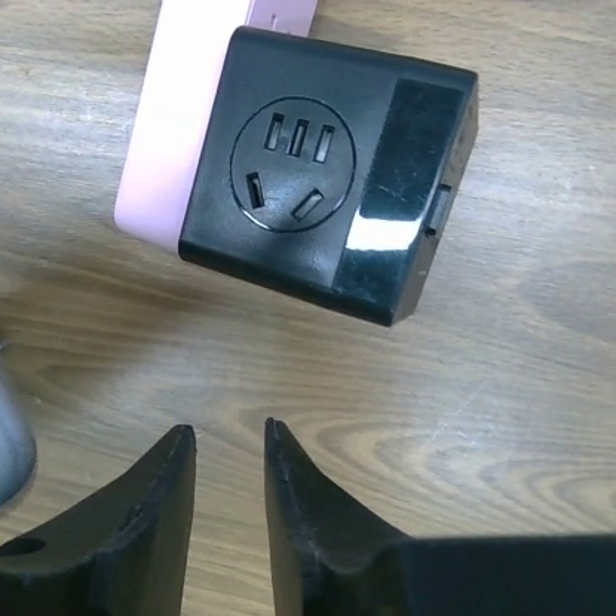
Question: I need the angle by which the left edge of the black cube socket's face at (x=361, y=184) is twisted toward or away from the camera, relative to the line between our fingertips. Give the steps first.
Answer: Normal (right, down, forward): [-0.24, 0.00, -0.97]
Line between the fingertips: [1.00, -0.01, 0.09]
Result: 19 degrees away

